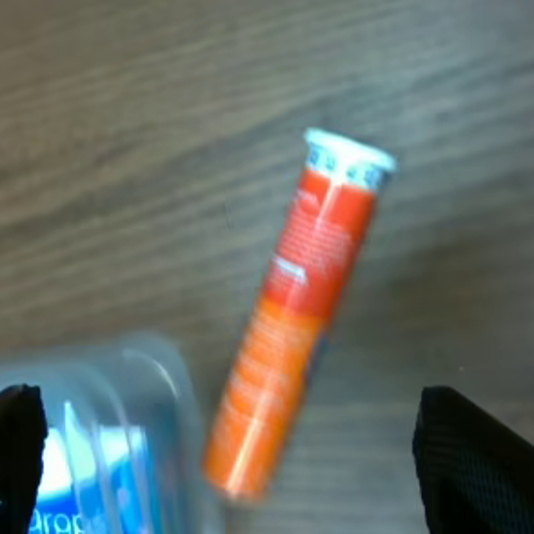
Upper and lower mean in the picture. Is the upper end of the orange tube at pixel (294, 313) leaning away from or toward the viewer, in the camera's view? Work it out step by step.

Ends: upper (356, 142); lower (227, 496)
Axis, lower to upper (right, down, forward): [0.32, -0.91, -0.24]
Result: toward the viewer

